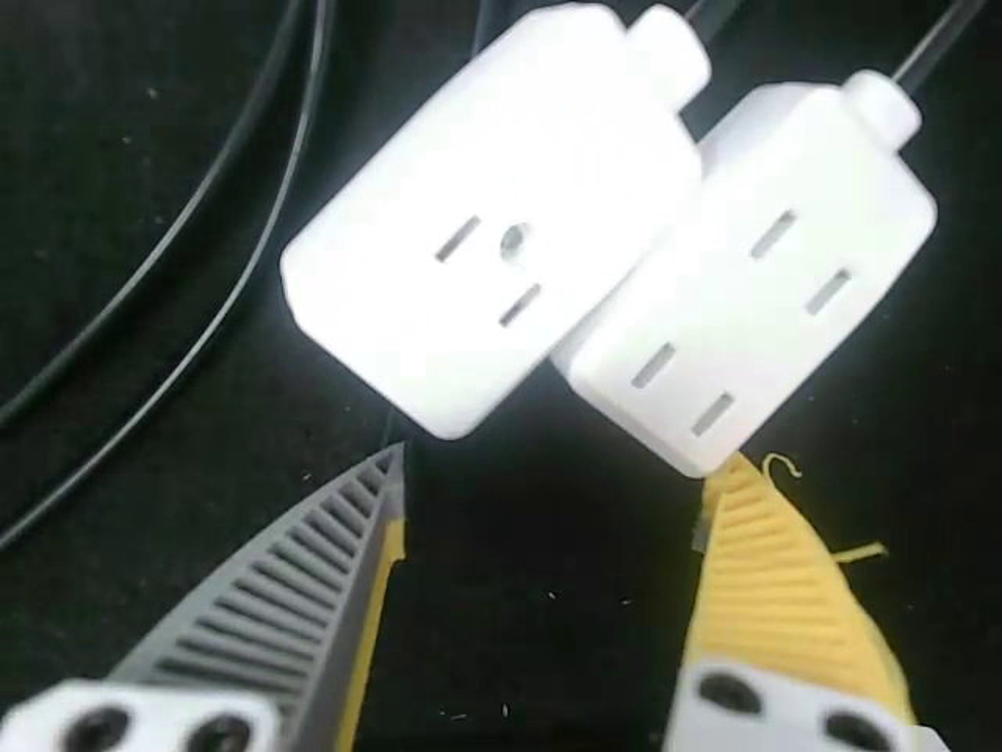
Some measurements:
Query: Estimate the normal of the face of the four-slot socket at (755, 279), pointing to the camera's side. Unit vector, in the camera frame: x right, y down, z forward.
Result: [0.12, 0.28, -0.95]
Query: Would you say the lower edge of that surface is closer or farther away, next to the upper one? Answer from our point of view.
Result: Farther away.
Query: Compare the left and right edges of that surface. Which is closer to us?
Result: The left edge.
